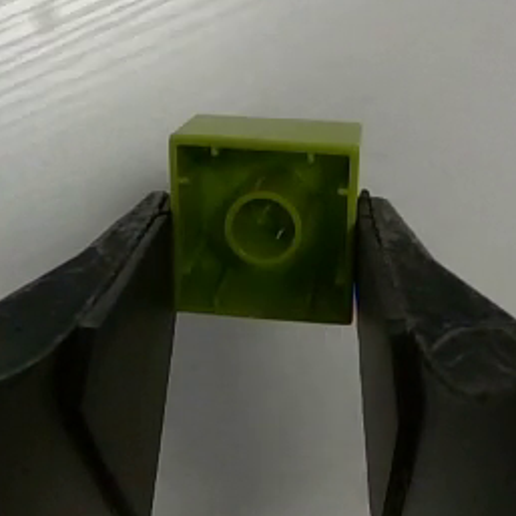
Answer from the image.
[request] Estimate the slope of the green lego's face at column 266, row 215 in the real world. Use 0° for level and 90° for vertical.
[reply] 26°
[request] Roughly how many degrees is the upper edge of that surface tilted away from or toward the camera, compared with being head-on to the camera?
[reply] 23° toward
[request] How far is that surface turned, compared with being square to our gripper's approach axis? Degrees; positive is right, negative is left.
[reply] -7
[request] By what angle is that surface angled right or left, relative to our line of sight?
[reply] 10° left
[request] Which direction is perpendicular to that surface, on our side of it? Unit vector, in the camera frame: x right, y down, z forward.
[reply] [-0.16, 0.44, -0.88]
